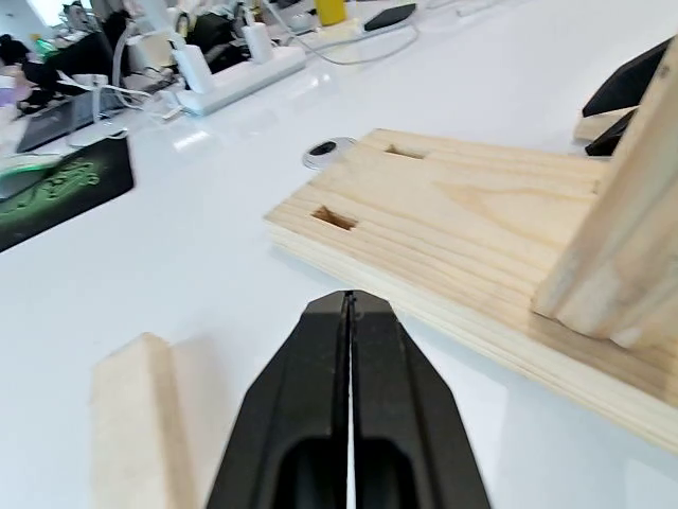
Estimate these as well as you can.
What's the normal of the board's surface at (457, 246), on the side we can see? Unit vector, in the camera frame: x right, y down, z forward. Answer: x=-0.23, y=-0.71, z=-0.67
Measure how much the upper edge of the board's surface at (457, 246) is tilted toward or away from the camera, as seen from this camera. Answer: Away by 46°.
